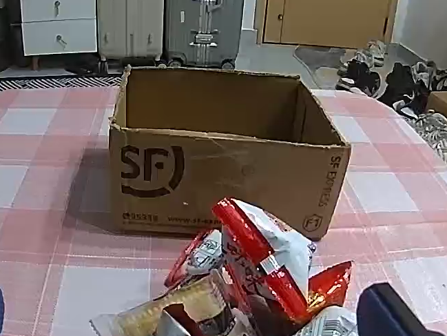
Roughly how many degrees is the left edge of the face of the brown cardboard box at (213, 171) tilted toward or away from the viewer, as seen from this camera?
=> 4° toward.
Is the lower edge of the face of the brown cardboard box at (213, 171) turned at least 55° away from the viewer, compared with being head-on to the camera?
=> No.
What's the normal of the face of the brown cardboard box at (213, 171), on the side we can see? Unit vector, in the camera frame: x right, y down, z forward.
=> x=0.07, y=0.53, z=-0.84
